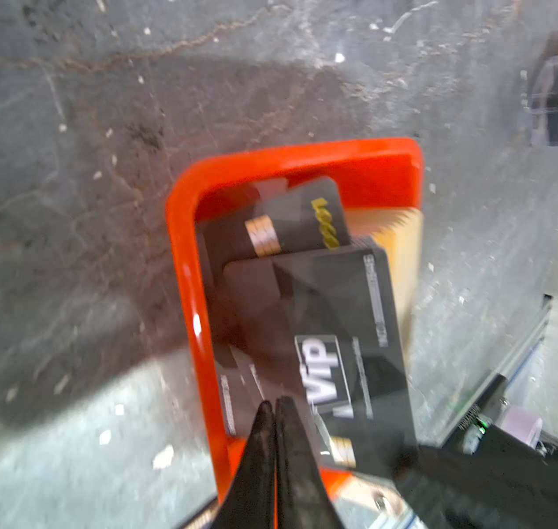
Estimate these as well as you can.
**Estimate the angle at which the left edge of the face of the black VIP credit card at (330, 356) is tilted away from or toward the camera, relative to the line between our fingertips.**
away from the camera by 18 deg

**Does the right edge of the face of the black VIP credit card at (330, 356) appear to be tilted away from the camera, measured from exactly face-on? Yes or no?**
no

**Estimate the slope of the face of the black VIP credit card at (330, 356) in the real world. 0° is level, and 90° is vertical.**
54 deg

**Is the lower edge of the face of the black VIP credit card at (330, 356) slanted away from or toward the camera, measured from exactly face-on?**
away from the camera

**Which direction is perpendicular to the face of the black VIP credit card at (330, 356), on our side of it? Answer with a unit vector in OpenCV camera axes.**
(-0.30, 0.36, -0.89)

